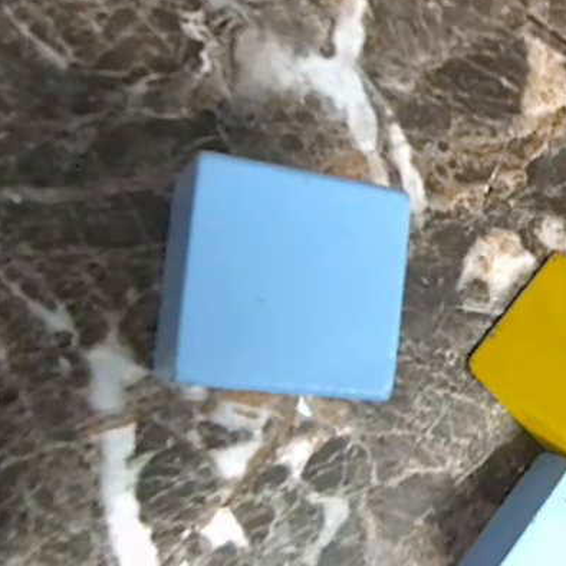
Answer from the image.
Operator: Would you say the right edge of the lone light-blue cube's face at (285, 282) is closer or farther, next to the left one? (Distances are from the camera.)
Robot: farther
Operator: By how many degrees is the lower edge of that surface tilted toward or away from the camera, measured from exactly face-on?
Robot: toward the camera by 3 degrees
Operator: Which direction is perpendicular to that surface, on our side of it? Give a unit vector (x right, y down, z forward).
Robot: [0.18, -0.06, -0.98]
